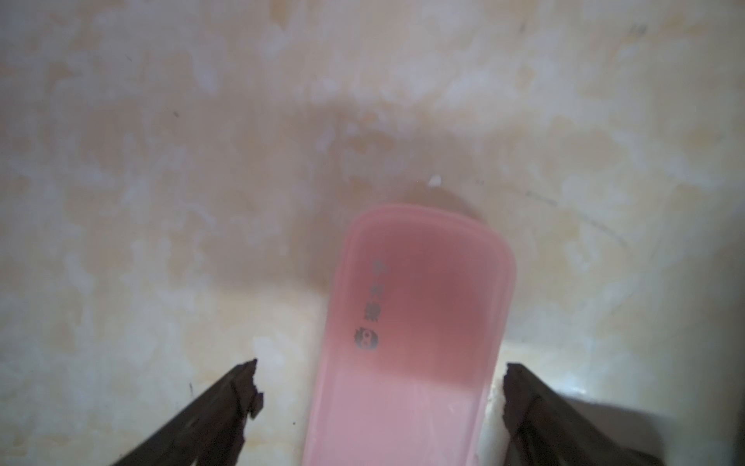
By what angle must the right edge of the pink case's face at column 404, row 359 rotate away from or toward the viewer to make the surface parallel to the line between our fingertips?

Turn it 9° away from the viewer

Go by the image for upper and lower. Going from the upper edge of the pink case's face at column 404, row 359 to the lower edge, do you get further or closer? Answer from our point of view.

Further

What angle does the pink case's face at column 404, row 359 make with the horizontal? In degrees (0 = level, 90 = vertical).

0°

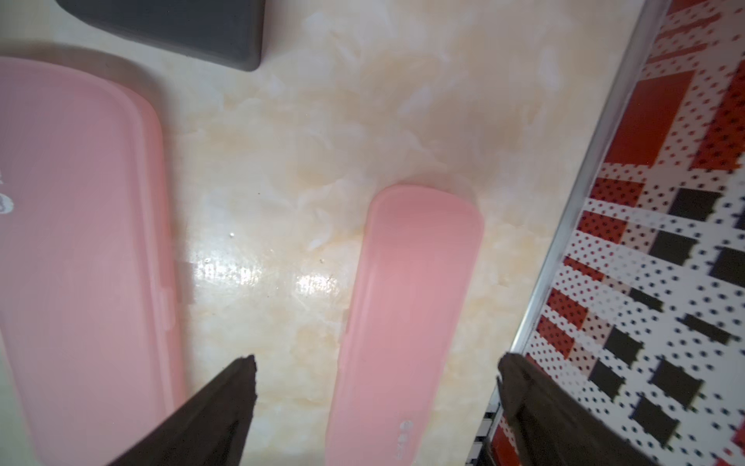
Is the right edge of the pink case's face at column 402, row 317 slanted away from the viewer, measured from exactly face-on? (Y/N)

Y

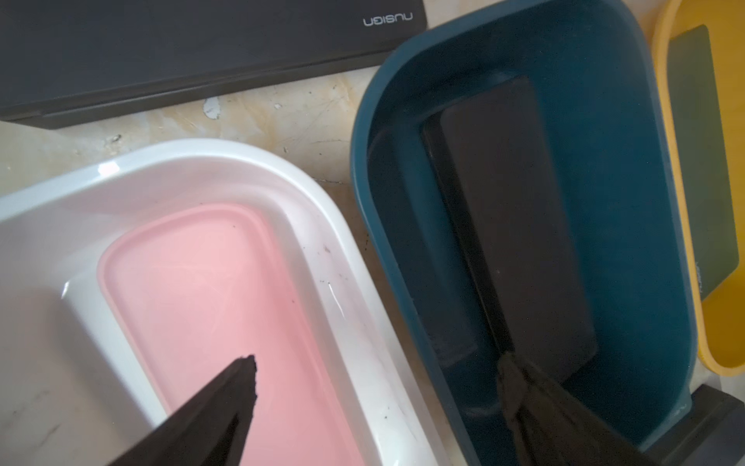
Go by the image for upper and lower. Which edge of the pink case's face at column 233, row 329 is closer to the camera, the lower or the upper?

Upper

